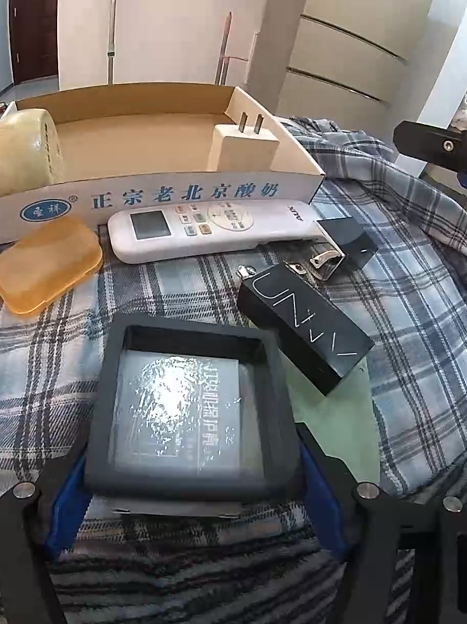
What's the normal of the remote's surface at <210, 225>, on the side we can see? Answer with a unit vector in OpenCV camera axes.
[0.24, -0.54, -0.81]
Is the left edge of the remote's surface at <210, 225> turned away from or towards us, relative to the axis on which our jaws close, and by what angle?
towards by 7 degrees
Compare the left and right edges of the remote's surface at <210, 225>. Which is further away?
right
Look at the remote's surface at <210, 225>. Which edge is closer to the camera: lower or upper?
lower
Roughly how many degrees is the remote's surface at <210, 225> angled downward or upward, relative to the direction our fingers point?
up by 42 degrees
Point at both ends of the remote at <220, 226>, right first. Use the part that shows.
<330, 219> and <110, 243>
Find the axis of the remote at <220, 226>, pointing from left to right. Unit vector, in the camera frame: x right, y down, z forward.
[0.90, -0.20, 0.39]
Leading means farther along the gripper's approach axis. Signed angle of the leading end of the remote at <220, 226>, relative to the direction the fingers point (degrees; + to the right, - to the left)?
73
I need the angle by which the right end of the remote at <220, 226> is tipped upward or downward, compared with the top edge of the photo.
up by 6 degrees
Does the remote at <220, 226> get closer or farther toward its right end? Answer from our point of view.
farther
